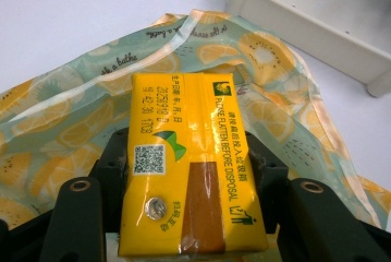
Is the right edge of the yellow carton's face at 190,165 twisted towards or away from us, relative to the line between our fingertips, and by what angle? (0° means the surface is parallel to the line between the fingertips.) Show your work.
Normal (right, down, forward): (0.17, -0.50, -0.85)
Line between the fingertips: (0.99, 0.00, 0.15)
Result: 3° away
